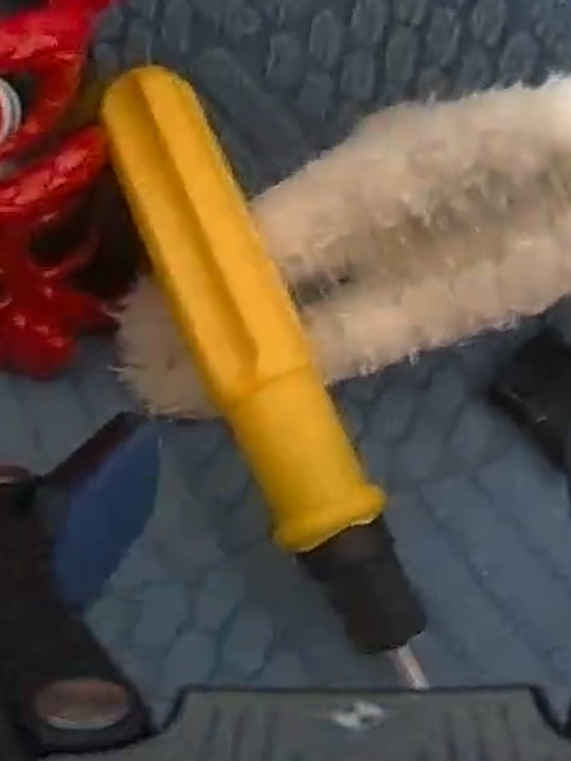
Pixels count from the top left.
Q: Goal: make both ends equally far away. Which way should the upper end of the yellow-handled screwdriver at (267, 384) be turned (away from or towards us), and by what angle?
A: turn it 8 degrees towards us
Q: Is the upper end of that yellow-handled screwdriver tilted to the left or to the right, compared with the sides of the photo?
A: to the left
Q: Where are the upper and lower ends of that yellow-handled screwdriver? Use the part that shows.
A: (132, 69) and (415, 691)
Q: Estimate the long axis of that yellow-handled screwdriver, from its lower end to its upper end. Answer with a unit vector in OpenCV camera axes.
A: x=-0.41, y=-0.91, z=0.11
